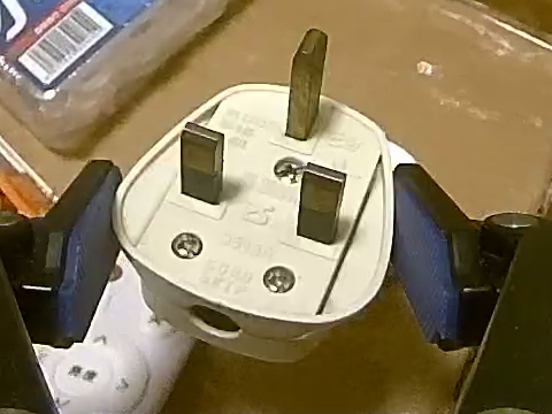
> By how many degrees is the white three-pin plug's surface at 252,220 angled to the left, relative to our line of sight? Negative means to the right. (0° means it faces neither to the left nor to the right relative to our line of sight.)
-6
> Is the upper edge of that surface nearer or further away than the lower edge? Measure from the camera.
Further away.
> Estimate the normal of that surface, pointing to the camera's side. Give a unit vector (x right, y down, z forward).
x=0.10, y=-0.62, z=-0.78
